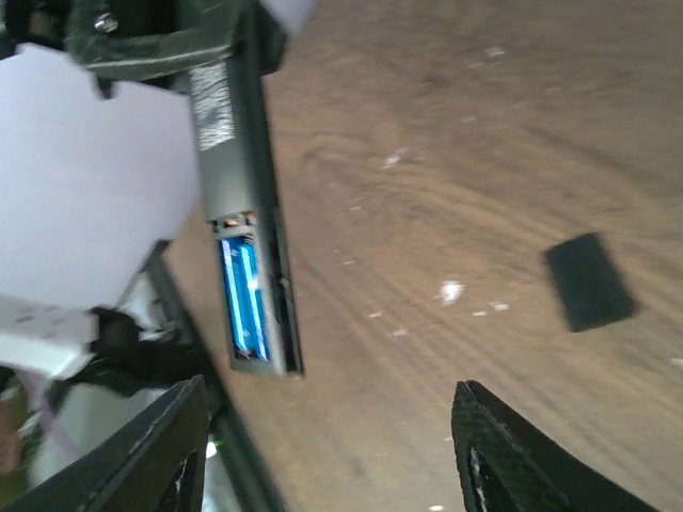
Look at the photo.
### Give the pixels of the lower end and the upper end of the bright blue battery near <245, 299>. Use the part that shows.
<255, 362> and <234, 237>

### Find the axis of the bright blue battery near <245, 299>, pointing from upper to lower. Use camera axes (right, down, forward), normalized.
[0.17, 0.98, -0.03]

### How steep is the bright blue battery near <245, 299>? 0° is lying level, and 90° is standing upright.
23 deg

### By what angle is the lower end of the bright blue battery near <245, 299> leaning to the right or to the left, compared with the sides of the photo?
9 deg to the right

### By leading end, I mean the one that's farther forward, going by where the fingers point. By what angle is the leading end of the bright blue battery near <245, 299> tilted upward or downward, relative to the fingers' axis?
63 deg upward

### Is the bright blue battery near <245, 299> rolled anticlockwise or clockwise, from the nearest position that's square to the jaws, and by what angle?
11 deg anticlockwise

